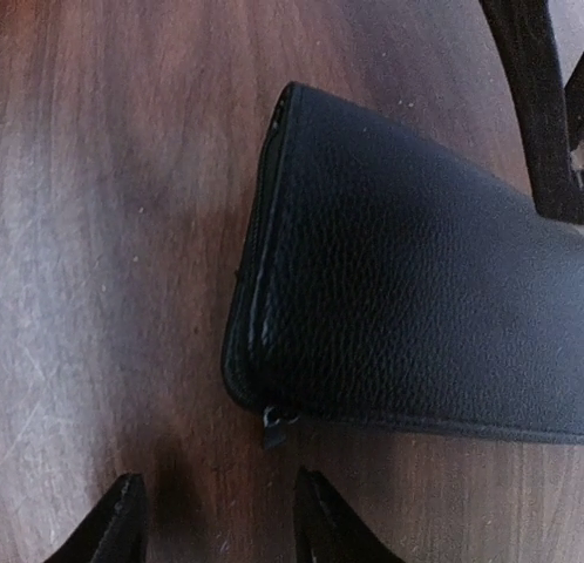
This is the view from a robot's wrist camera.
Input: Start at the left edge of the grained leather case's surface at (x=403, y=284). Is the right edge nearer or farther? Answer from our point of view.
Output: Farther.
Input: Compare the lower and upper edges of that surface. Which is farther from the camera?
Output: Upper.
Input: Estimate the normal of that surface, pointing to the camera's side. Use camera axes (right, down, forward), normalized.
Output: [0.36, -0.26, -0.89]
